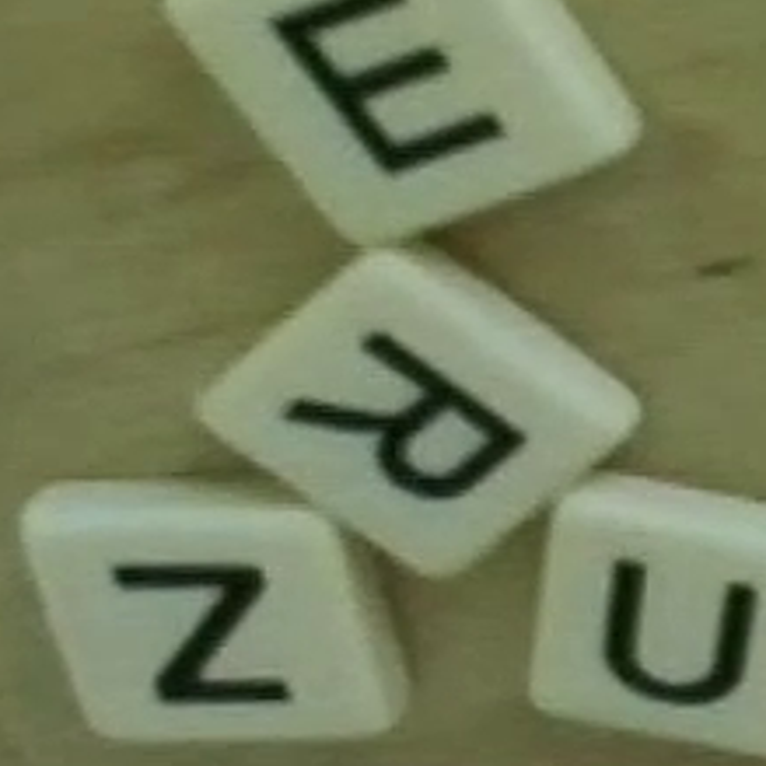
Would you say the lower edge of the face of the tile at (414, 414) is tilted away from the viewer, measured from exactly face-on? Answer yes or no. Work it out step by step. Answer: Normal (right, down, forward): (-0.37, 0.51, -0.78)
Result: Yes
